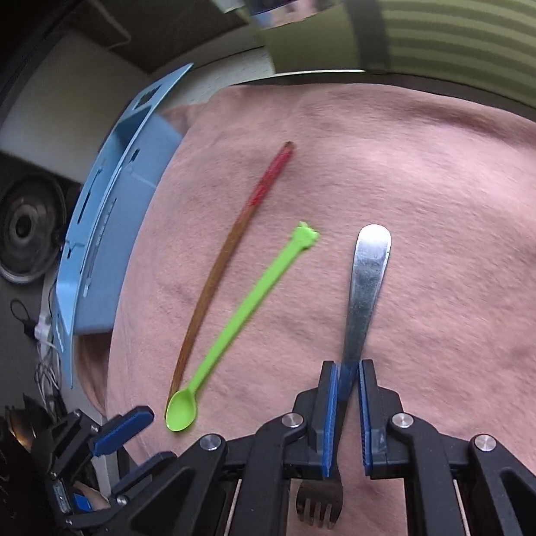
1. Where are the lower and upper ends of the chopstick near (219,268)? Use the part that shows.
(169,405) and (292,142)
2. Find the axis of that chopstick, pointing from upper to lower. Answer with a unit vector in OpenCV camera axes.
x=-0.46, y=0.88, z=0.11
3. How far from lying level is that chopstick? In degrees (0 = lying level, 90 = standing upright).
1°
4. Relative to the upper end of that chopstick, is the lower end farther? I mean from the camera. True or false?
true
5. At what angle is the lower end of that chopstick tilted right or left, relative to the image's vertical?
25° left
